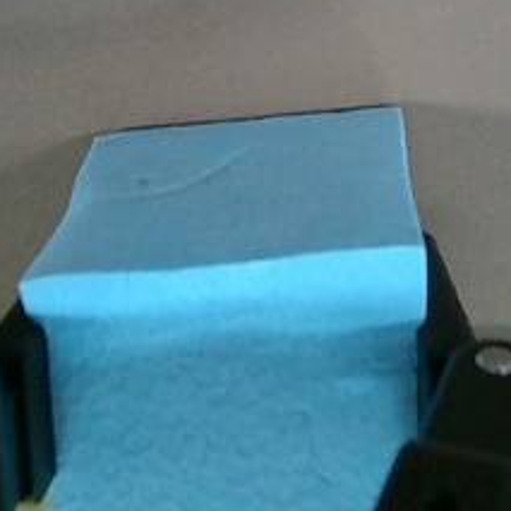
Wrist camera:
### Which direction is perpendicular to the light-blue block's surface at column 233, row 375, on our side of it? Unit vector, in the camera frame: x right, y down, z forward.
[-0.05, 0.37, -0.93]

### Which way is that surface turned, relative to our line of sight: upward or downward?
Downward.

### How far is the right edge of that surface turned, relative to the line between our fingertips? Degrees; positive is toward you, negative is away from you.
1

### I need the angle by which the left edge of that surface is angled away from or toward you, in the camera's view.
5 degrees away from me.

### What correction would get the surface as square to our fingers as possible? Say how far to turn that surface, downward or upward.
Turn it 4 degrees downward.

